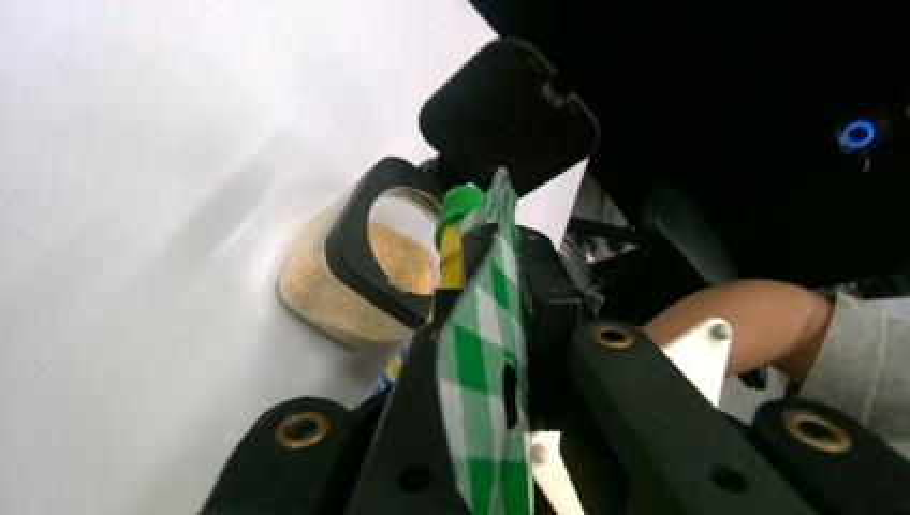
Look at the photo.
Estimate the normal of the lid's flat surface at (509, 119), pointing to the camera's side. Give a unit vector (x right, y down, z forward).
[-0.25, 0.69, -0.68]

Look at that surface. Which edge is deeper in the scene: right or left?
The left edge

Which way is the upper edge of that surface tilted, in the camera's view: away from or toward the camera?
Toward the camera

